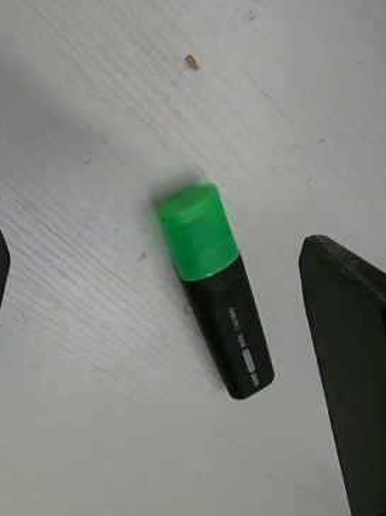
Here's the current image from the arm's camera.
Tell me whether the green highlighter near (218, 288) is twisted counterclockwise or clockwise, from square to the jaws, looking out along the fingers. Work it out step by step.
Ends: upper (184, 189); lower (255, 395)
Axis, lower to upper (right, down, forward): (-0.29, -0.79, -0.54)
Fingers: (-0.02, -0.85, 0.52)
Result: CCW
